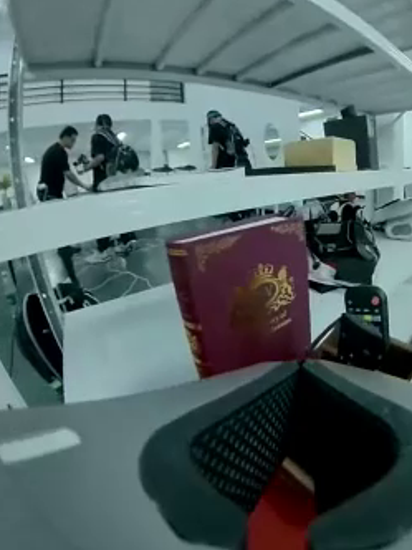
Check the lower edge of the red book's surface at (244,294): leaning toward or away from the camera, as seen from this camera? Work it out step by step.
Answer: Normal (right, down, forward): [0.40, 0.25, -0.88]
Result: away
